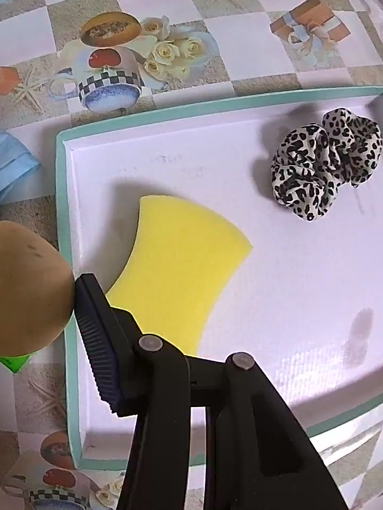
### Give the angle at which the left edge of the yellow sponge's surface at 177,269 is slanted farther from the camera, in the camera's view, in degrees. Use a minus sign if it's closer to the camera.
-5

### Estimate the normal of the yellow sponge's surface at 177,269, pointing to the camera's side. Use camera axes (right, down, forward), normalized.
[0.13, -0.01, -0.99]

